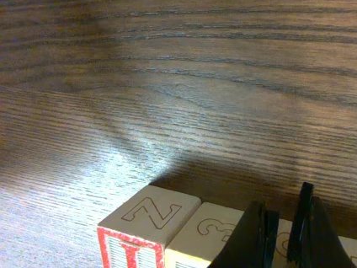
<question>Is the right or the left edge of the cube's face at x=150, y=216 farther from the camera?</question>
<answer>left</answer>
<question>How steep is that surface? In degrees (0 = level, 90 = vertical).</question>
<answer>86°</answer>
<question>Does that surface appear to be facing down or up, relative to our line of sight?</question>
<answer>up</answer>
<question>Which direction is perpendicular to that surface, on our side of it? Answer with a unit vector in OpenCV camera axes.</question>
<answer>x=-0.07, y=-0.90, z=-0.43</answer>
